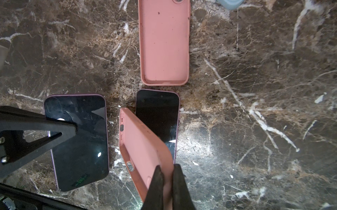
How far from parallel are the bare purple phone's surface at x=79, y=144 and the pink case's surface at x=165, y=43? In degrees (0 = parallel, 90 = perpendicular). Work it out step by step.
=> Normal (right, down, forward): [0.47, 0.25, -0.85]
Other normal: [-0.21, 0.15, -0.97]
Result: 41 degrees
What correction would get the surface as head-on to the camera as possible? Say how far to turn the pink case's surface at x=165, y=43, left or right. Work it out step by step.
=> Normal (right, down, forward): [-0.21, 0.15, -0.97]
Result: Turn it 14 degrees right
